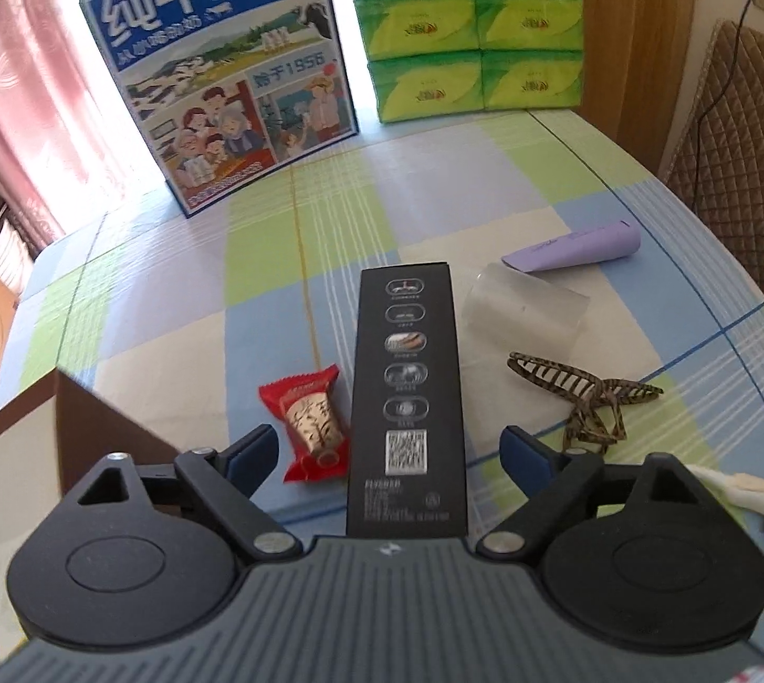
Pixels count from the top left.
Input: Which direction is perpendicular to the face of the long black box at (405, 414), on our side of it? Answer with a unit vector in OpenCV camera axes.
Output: x=-0.12, y=-0.52, z=-0.85
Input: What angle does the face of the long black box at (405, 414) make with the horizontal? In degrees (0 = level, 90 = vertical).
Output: 2°
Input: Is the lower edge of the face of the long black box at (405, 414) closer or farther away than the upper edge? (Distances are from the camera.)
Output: Closer
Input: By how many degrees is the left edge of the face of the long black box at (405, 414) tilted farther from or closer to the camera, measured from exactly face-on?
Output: Farther from the camera by 4°
